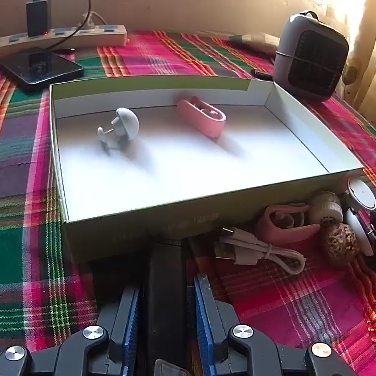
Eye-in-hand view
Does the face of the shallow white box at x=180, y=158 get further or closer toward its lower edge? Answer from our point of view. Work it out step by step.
Normal (right, down, forward): x=0.22, y=-0.67, z=-0.71
Result: closer
